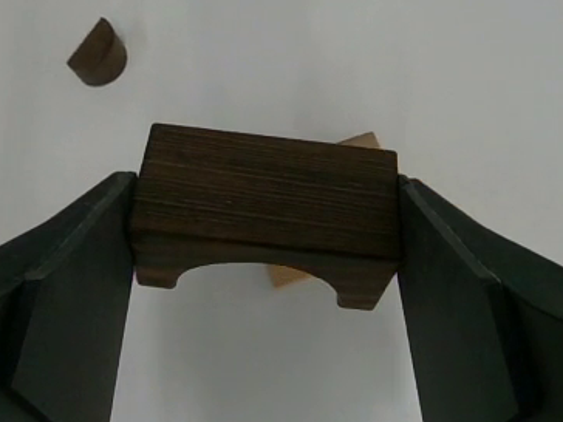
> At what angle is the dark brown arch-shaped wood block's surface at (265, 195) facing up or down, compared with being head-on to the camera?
26 degrees up.
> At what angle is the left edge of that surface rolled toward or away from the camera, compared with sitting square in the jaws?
5 degrees toward the camera.
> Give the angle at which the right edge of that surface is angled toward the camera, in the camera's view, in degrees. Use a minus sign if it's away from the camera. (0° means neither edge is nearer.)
-6
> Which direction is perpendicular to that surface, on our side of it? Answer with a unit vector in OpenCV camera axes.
(0.11, -0.41, -0.91)
